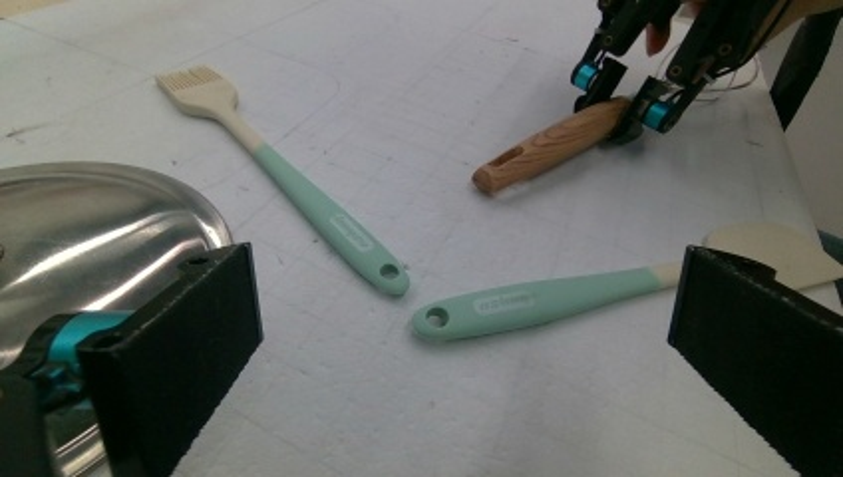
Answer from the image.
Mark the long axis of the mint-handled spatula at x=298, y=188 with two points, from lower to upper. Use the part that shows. x=403, y=292 and x=174, y=62
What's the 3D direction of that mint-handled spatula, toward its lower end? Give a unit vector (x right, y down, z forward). (0.66, 0.59, -0.47)
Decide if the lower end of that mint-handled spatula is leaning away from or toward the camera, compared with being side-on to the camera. Toward.
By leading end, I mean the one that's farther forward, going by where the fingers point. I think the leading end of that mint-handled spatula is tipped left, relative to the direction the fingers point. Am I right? Yes.
